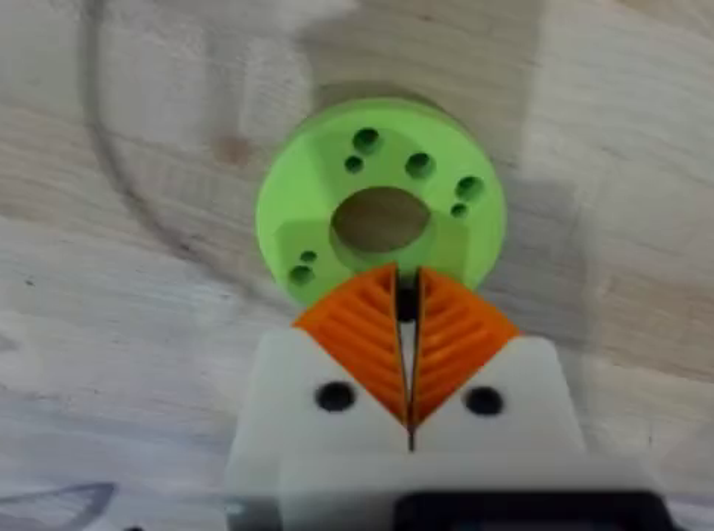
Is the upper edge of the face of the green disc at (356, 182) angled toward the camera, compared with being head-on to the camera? yes
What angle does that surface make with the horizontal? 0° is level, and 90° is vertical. 1 degree
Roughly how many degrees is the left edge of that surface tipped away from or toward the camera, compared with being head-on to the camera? 1 degree away from the camera
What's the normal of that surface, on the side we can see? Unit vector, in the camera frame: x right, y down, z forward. [-0.02, 0.52, -0.85]
